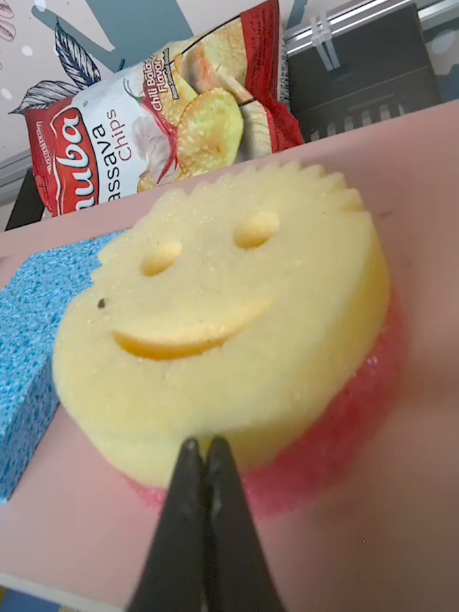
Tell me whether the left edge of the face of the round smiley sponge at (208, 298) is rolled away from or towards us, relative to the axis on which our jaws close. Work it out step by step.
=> Normal (right, down, forward): x=-0.35, y=-0.67, z=-0.66
Line between the fingertips: x=1.00, y=-0.01, z=0.06
Result: Away
